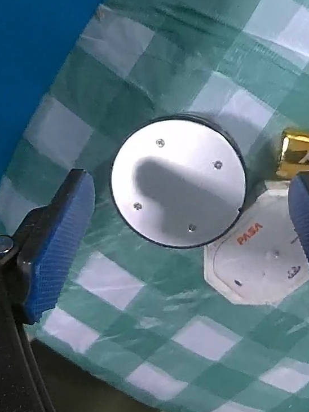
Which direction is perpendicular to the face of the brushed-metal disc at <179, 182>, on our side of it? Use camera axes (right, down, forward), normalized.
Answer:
x=-0.19, y=0.35, z=-0.92
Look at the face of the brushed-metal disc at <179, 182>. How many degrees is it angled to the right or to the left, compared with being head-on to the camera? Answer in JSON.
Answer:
{"direction": "left", "degrees": 7}
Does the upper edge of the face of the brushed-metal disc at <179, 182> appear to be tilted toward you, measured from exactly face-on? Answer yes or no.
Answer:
yes
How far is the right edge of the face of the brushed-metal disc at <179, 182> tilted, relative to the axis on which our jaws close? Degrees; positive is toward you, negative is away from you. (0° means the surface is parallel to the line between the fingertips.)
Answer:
5
